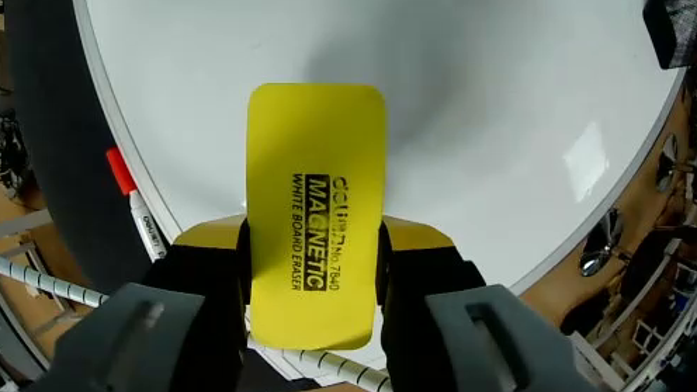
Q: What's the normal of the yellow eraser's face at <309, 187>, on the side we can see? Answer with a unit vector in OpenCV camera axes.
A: x=0.09, y=0.15, z=-0.98
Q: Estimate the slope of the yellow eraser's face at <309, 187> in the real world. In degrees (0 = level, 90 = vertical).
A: 9 degrees
